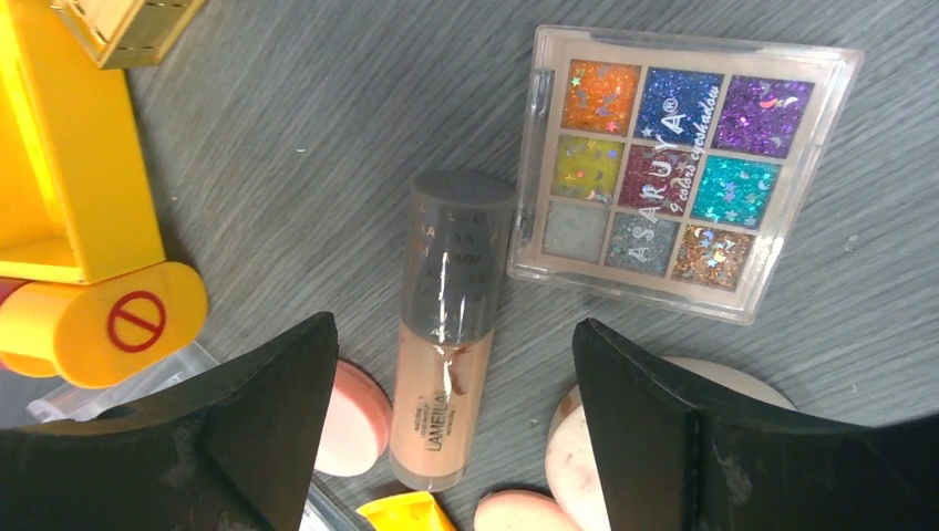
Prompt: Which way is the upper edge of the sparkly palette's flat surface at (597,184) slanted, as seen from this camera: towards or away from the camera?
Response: towards

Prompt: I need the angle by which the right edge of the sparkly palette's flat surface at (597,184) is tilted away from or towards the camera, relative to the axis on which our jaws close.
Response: 21 deg towards

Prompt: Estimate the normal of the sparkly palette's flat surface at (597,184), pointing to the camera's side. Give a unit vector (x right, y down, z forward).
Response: x=-0.34, y=0.44, z=-0.83

